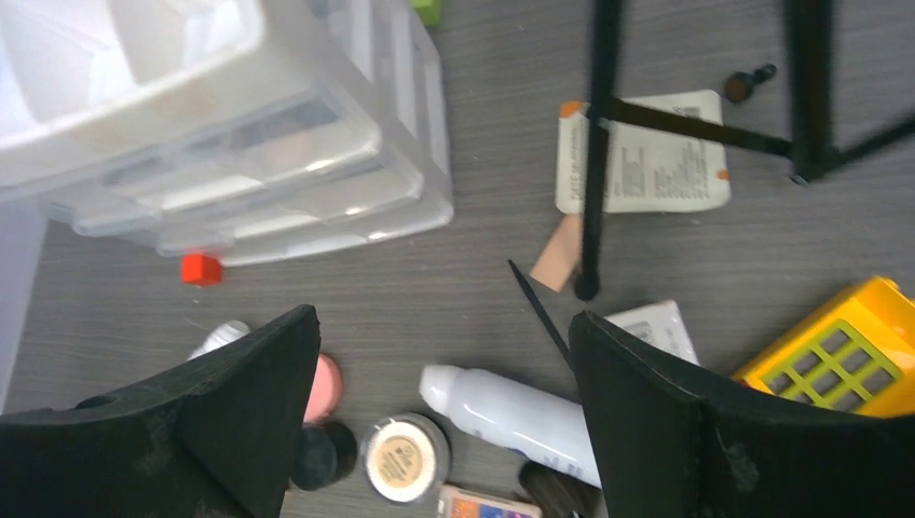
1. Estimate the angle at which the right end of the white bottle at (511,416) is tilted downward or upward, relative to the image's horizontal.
25° down
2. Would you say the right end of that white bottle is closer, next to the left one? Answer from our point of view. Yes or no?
yes
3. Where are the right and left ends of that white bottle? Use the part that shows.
(609,461) and (421,374)
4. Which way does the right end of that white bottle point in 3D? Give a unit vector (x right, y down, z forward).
(0.87, 0.29, -0.39)
